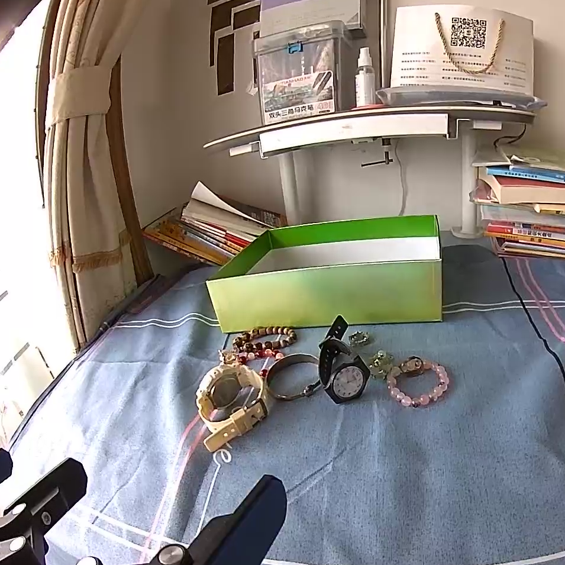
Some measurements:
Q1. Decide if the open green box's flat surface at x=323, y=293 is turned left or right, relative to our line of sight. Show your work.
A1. Normal (right, down, forward): [-0.32, 0.42, -0.85]
Result: Left.

